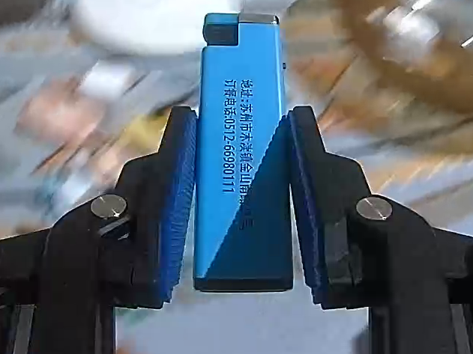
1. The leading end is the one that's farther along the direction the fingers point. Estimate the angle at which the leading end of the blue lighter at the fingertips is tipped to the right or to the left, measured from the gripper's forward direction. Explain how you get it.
Ends: upper [240, 13]; lower [245, 291]
Axis, lower to upper (right, down, forward): [-0.01, -0.94, 0.35]
Fingers: [-0.01, -0.61, 0.80]
Result: 0°
